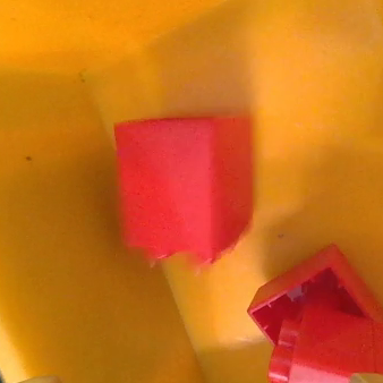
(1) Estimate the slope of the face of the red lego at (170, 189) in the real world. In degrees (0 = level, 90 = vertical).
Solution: 1 deg.
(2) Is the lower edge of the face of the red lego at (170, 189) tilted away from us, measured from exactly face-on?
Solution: Yes.
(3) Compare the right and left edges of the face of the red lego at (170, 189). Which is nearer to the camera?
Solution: Right.
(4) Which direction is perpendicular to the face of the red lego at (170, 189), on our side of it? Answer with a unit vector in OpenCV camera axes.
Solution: x=-0.35, y=0.19, z=-0.92
